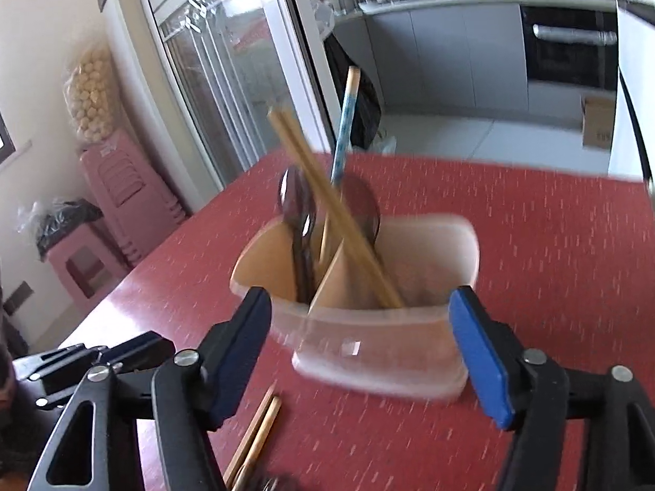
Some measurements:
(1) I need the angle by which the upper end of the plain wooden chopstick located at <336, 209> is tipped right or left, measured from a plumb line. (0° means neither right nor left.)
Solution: 15° left.
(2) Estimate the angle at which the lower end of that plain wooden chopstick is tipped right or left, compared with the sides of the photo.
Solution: 31° right.
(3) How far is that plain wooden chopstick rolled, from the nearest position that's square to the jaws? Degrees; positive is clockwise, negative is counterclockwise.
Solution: -32
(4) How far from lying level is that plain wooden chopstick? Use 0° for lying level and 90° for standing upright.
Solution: 52°.
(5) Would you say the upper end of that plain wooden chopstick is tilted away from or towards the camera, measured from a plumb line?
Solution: Away.
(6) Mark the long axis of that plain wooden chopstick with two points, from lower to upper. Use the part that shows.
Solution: <398, 310> and <275, 108>
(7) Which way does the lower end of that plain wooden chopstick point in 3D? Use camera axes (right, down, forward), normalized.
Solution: [0.52, 0.85, 0.03]
